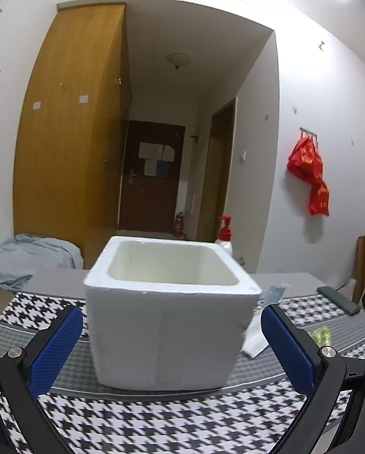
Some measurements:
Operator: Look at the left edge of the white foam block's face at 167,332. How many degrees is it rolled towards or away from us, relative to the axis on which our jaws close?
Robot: towards by 5 degrees
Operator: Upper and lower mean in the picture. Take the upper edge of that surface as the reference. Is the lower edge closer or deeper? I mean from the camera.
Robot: deeper
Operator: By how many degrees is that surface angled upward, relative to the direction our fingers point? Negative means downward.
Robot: -1
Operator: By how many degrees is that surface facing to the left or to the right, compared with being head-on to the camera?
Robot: right by 6 degrees
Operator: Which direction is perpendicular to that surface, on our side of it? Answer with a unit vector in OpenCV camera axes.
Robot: (0.15, 0.22, -0.97)
